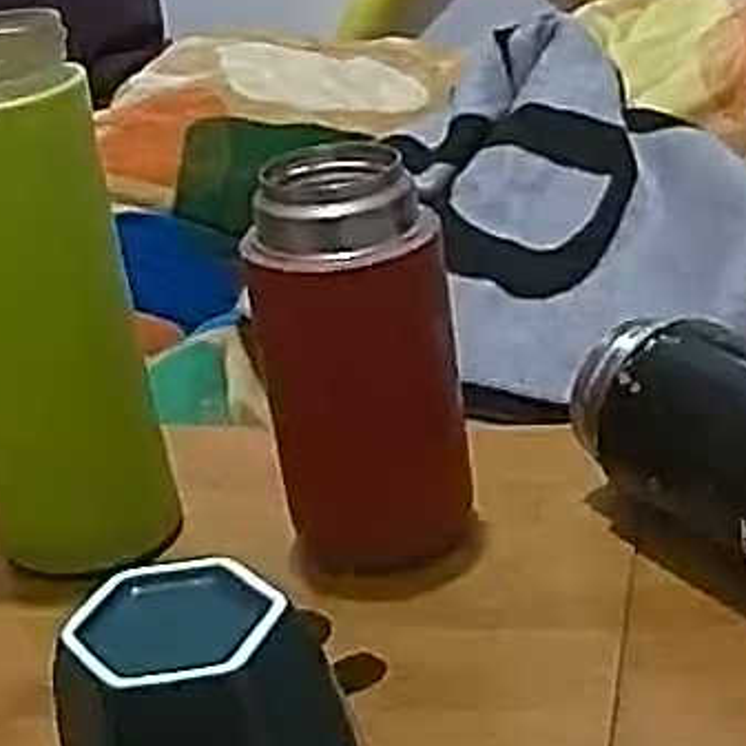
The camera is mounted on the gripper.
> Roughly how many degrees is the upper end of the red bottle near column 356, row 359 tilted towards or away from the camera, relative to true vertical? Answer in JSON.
{"direction": "away", "degrees": 2}
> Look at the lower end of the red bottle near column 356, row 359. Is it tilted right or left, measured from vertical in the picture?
Right.
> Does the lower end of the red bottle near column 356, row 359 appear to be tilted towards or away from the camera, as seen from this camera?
Away.
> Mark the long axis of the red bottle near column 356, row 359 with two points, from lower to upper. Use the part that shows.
column 389, row 572 and column 325, row 144
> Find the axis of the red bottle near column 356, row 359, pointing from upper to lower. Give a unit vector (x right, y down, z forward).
x=0.13, y=0.91, z=0.40
